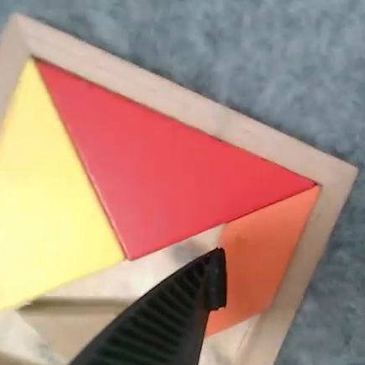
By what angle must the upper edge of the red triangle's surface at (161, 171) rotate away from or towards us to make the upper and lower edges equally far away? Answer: turn it 2 degrees towards us
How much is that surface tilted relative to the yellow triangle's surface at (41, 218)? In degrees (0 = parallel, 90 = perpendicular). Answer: 3 degrees
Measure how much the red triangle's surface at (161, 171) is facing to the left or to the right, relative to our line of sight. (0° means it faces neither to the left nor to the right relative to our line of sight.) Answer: 8 degrees left
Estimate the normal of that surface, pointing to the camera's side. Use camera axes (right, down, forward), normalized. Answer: [-0.08, 0.00, -1.00]
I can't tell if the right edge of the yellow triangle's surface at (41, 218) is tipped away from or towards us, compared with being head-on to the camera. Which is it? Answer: towards
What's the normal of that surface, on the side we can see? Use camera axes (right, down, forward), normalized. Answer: [-0.12, 0.03, -0.99]
